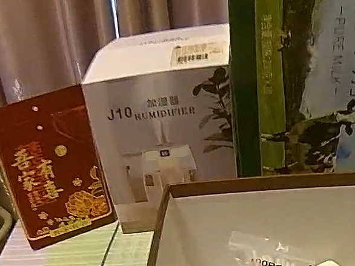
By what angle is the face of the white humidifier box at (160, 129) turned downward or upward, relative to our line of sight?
downward by 28°
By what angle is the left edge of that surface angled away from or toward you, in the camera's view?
away from me by 8°
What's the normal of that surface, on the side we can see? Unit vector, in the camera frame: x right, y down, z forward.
[-0.09, 0.48, -0.87]
